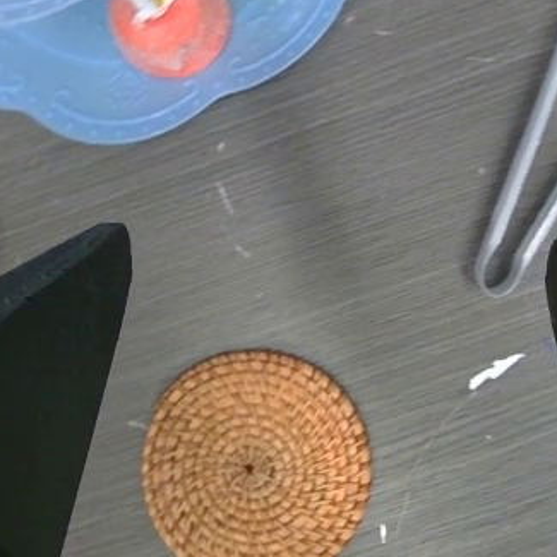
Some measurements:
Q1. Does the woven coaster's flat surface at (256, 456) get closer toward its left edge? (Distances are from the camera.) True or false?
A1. False

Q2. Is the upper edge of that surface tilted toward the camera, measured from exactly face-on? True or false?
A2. True

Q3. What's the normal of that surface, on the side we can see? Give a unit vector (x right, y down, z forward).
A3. x=-0.15, y=0.08, z=-0.98

